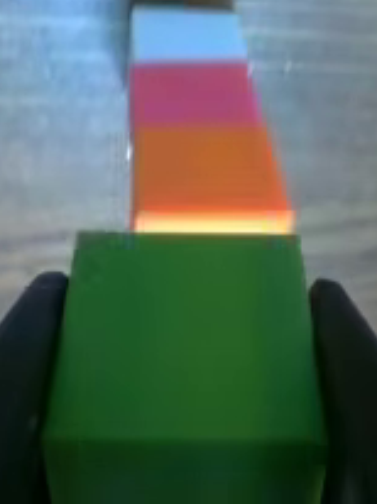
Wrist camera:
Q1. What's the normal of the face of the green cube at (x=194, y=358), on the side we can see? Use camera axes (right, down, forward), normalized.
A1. x=0.02, y=-0.56, z=-0.83

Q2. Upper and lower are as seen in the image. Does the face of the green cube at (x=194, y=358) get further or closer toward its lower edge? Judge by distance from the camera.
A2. Closer.

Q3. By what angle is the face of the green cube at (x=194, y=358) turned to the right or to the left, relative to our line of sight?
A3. 2 degrees to the right.

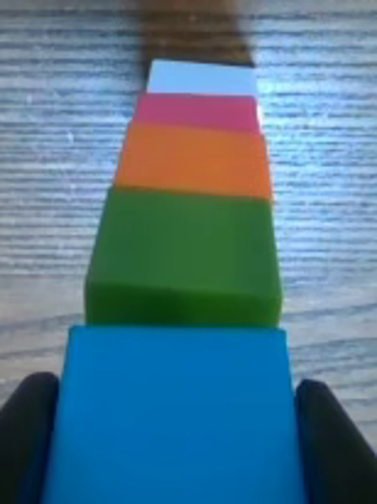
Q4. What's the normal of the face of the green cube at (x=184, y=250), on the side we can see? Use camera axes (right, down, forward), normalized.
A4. x=0.07, y=-0.82, z=-0.56

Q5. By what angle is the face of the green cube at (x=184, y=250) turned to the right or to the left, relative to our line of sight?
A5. 7 degrees to the right.

